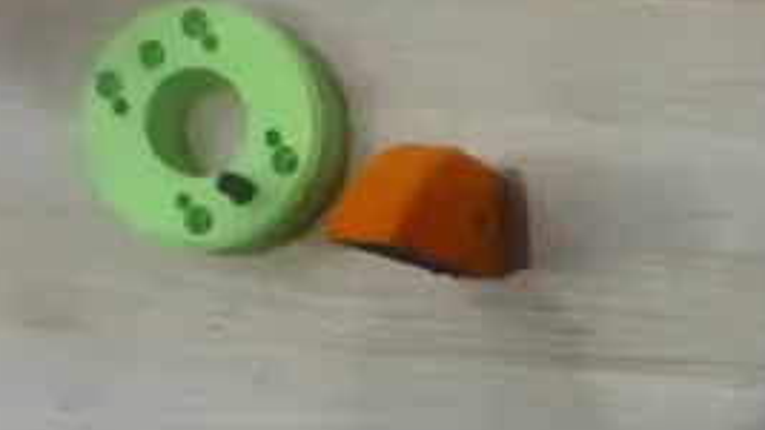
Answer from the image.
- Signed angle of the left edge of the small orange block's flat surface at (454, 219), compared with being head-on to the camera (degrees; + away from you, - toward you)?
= -68
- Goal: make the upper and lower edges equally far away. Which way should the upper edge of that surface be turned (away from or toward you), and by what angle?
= Turn it away from me by 2°
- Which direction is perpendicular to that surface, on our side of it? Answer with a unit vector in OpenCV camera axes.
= x=0.90, y=0.00, z=-0.43
